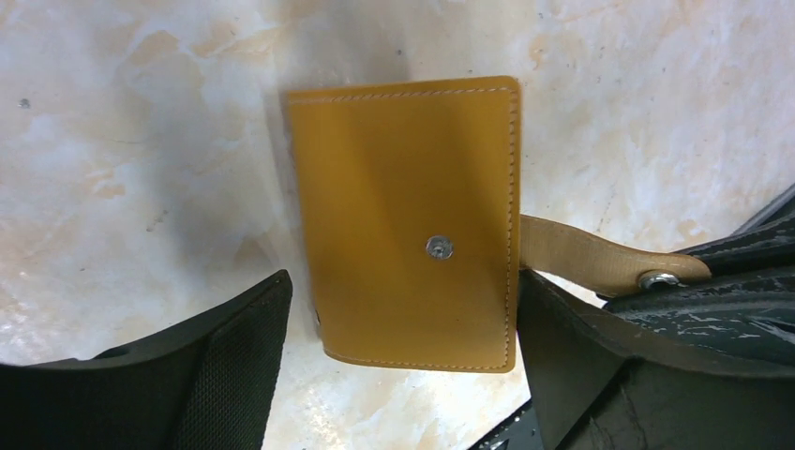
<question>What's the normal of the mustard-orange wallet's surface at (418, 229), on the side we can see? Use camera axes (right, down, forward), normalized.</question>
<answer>(-0.27, 0.37, -0.89)</answer>
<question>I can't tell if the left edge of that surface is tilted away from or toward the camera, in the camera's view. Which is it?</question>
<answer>Away.</answer>
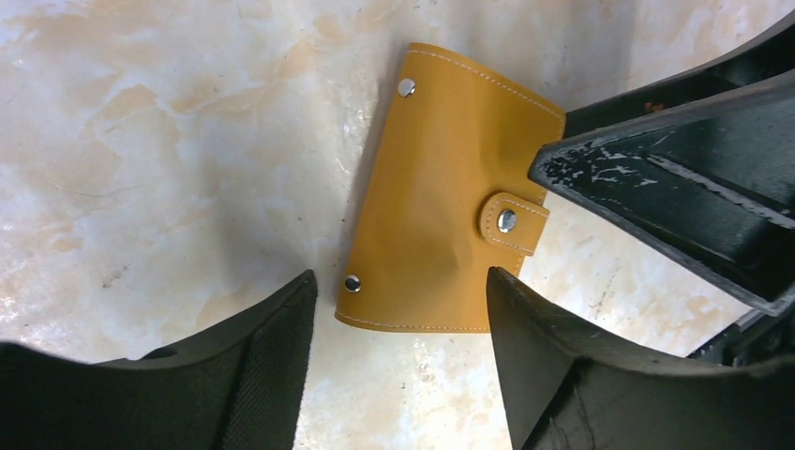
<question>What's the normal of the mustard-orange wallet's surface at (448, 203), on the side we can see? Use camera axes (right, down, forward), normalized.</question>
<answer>(0.38, 0.24, -0.89)</answer>
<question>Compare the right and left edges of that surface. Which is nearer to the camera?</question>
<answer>Left.</answer>
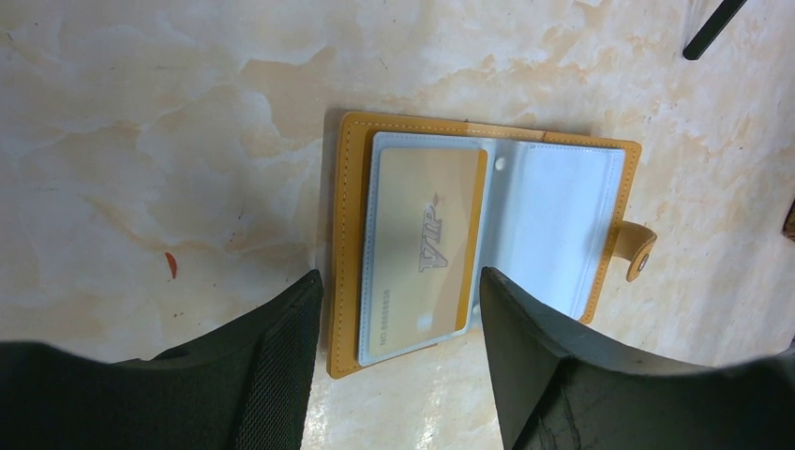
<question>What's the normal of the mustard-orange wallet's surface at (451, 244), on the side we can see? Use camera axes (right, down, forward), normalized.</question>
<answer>(0.48, 0.27, -0.84)</answer>
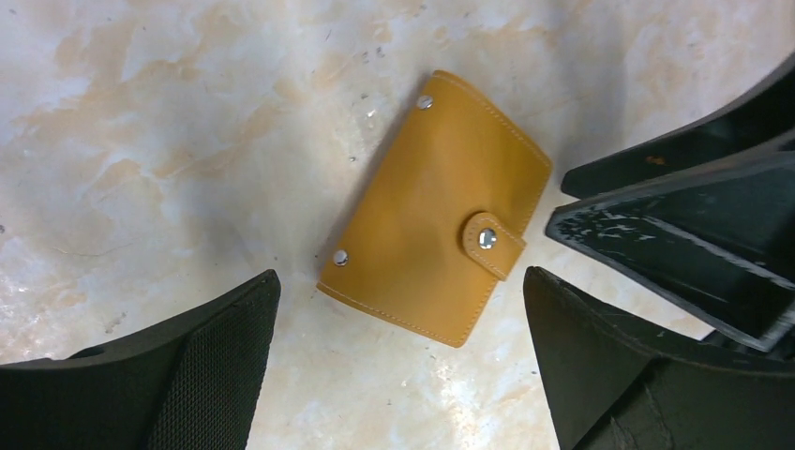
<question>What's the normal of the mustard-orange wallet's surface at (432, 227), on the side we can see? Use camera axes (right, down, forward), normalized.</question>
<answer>(0.30, 0.18, -0.94)</answer>
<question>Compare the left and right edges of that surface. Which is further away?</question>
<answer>Right.</answer>
